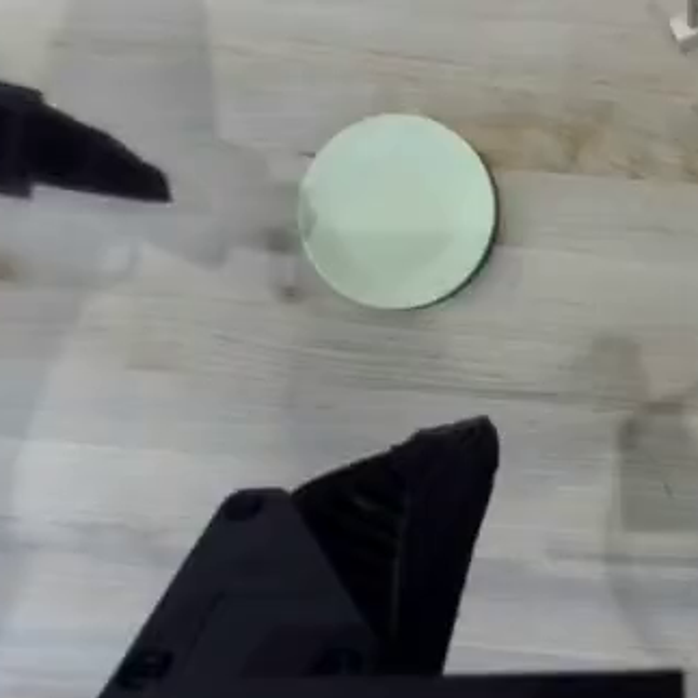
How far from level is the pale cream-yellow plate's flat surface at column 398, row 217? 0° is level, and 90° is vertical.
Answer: 1 degree.
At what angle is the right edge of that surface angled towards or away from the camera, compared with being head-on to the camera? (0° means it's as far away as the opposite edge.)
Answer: 20 degrees towards.
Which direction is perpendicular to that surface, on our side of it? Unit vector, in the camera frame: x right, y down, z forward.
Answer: [-0.39, -0.06, -0.92]
